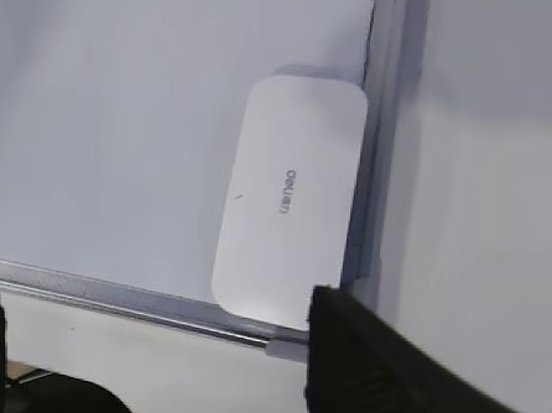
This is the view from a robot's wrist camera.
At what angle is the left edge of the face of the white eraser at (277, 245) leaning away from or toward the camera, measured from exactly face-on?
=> 4 degrees away
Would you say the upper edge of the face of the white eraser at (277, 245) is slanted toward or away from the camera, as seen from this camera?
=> away
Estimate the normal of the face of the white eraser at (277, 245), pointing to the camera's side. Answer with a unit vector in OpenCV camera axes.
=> x=-0.08, y=-0.21, z=-0.98
